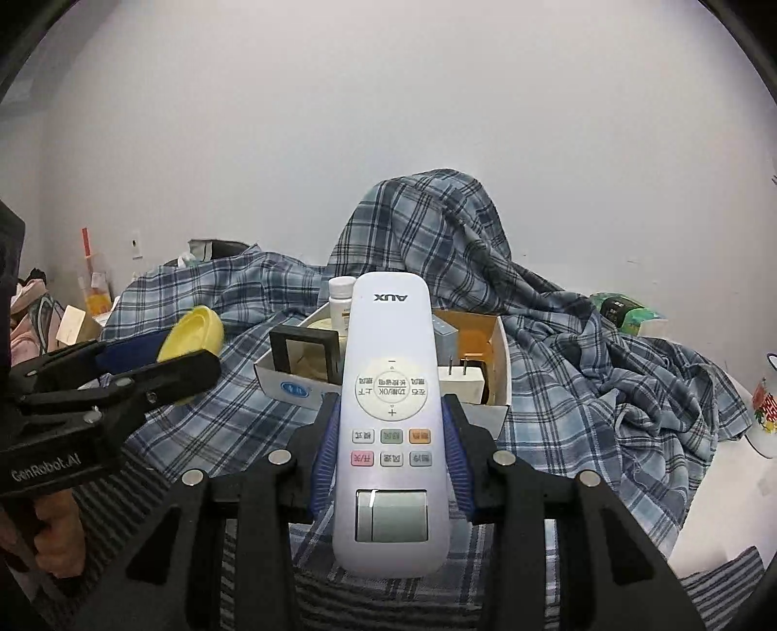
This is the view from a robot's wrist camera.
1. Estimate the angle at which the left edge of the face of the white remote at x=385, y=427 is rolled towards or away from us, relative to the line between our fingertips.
1 deg towards.
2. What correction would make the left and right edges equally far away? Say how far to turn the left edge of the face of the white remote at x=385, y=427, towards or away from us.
Turn it 1 deg away from us.
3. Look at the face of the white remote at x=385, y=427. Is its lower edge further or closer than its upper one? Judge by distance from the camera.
Closer.
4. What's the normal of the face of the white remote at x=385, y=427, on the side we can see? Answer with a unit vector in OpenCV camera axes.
x=0.02, y=-0.69, z=-0.72
